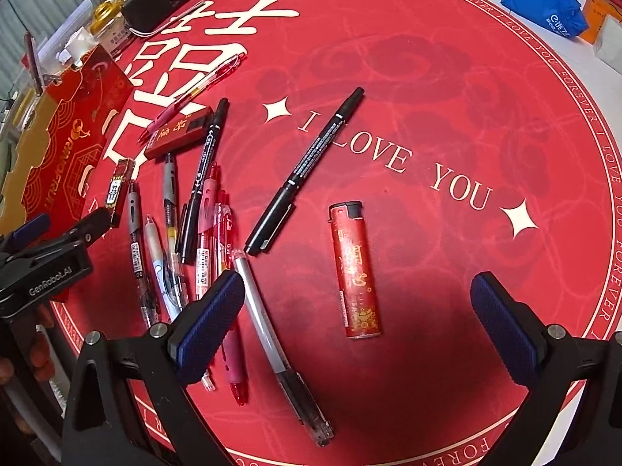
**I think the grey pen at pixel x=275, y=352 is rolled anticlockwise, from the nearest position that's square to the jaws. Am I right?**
Yes.

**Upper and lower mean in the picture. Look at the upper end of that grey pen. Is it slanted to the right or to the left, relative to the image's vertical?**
To the left.

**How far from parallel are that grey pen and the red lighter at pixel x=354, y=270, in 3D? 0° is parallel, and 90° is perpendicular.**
18 degrees.

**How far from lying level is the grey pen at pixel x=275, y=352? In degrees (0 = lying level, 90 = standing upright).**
2 degrees.

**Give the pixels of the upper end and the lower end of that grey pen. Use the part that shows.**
x=237, y=253 and x=326, y=444

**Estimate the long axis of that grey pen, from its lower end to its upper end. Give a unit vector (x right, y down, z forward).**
[-0.38, -0.86, 0.34]

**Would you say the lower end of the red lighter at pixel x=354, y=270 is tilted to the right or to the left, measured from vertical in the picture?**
To the right.

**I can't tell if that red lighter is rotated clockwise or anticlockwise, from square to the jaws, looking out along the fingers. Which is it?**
Anticlockwise.

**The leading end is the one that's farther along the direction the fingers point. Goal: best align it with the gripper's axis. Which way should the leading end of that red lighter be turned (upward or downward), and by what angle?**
Turn it 53 degrees downward.

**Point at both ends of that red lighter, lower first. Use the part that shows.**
x=365, y=338 and x=344, y=201

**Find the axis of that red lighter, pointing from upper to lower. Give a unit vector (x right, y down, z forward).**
[0.09, 0.96, -0.25]

